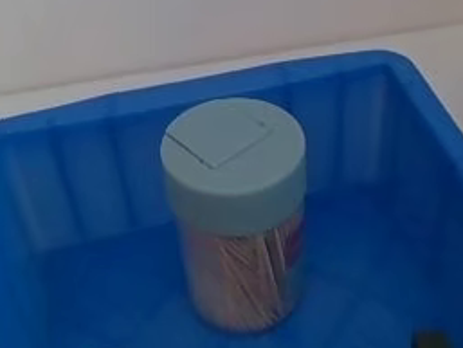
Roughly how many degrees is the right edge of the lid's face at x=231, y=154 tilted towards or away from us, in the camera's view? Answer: 0 degrees
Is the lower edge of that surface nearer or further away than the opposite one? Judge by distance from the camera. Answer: nearer
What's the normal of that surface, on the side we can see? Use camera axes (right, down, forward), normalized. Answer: (0.00, -0.70, -0.71)
